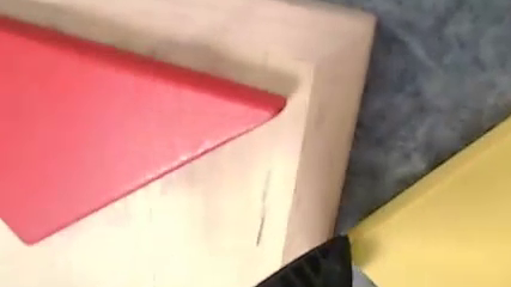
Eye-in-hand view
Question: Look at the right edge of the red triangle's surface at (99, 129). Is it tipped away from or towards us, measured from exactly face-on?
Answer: towards

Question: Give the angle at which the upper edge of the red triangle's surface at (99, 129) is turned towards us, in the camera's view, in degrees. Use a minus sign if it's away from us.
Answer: 22

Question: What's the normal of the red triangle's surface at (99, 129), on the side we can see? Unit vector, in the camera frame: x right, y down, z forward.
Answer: [-0.29, 0.34, -0.89]

